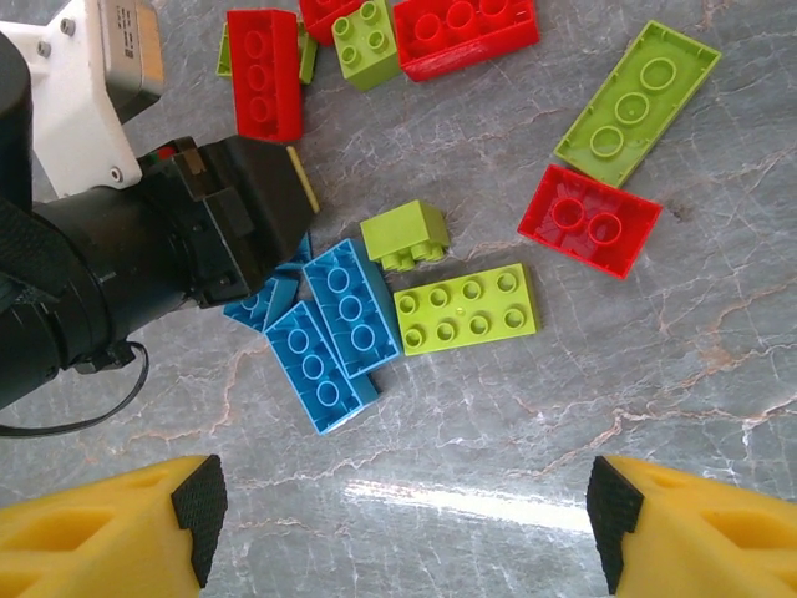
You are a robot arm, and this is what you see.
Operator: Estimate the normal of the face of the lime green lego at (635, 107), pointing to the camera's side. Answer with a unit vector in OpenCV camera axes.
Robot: (-0.38, 0.03, -0.92)
